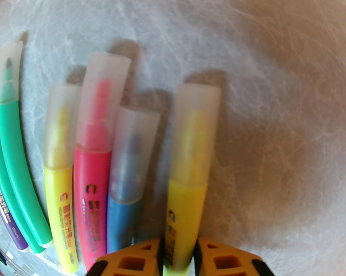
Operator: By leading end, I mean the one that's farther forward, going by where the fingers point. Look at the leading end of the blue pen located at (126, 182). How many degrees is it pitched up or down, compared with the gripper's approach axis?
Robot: 72 degrees up
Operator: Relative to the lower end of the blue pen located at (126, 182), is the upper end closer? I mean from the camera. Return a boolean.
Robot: True
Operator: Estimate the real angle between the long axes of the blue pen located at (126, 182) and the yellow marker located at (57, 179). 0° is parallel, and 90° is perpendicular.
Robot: 5 degrees
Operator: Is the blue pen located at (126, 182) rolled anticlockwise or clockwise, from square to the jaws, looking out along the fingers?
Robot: Clockwise
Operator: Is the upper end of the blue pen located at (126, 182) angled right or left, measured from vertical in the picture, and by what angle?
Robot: 8 degrees right
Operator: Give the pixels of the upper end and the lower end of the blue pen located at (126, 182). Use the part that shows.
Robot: (139, 109) and (119, 255)
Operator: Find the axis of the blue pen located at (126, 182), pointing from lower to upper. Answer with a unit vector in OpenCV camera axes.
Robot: (0.21, -0.97, -0.11)
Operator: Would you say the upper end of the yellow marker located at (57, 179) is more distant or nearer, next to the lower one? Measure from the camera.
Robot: Nearer
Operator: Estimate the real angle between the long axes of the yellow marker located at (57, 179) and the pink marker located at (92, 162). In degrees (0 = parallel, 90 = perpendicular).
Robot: 2 degrees
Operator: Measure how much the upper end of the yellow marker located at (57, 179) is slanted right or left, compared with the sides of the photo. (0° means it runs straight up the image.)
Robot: 2 degrees left
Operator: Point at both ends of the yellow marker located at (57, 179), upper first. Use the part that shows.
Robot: (66, 83) and (73, 272)
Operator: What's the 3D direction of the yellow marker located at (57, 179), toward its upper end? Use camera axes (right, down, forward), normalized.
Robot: (0.23, -0.95, -0.18)
